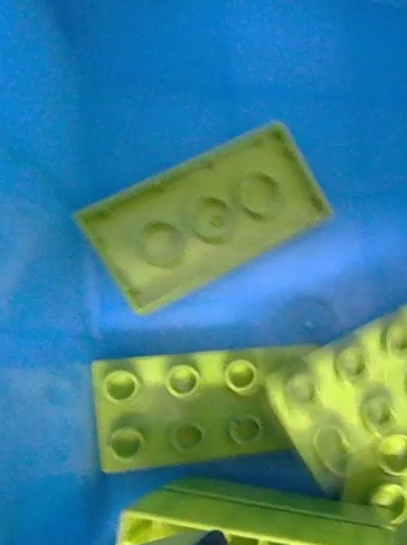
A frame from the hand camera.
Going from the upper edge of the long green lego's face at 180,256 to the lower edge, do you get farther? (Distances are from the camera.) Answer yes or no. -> no
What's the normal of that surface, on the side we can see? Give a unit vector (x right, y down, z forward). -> (-0.05, -0.13, -0.99)
